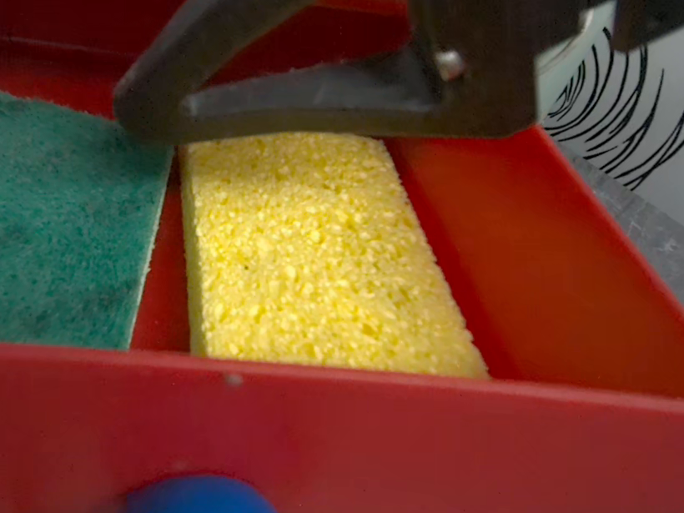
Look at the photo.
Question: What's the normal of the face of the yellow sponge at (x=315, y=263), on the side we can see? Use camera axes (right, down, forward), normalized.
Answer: x=0.39, y=-0.68, z=-0.62

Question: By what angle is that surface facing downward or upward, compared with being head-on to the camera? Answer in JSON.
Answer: {"direction": "up", "degrees": 46}

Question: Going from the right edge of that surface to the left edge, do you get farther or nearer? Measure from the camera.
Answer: nearer

